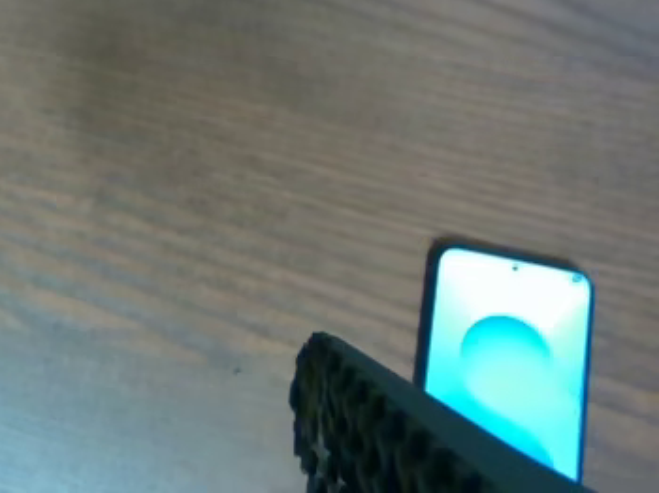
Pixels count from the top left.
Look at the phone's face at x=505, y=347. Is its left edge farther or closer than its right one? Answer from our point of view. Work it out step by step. Normal (right, down, forward): (0.37, -0.04, -0.93)
Result: Closer.
